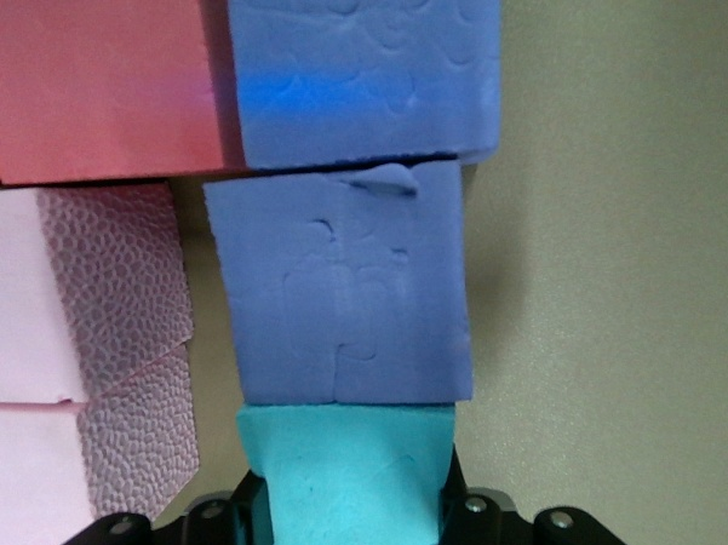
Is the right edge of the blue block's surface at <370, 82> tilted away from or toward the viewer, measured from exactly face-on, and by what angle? Toward the viewer by 9°
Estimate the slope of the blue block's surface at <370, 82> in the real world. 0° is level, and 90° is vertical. 0°
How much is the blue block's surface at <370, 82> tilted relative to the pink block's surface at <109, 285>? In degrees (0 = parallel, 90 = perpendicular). 88°
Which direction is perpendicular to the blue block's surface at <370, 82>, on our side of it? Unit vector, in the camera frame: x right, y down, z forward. (-0.17, 0.19, -0.97)
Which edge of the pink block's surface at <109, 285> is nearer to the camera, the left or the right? The left edge
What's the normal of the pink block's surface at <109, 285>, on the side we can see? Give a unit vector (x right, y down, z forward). (0.98, -0.04, -0.21)
